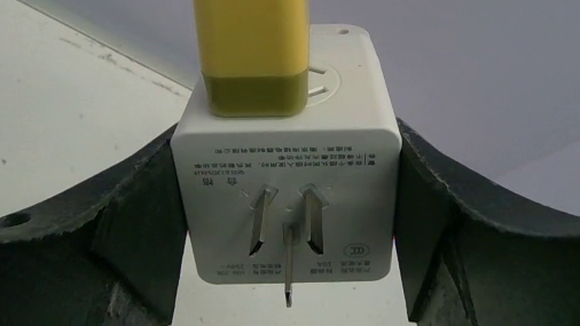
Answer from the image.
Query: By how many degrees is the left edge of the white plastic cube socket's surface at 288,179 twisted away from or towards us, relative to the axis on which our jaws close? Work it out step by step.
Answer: Normal (right, down, forward): x=-0.04, y=0.58, z=-0.81
Line between the fingertips: x=1.00, y=0.01, z=-0.05
Result: 0 degrees
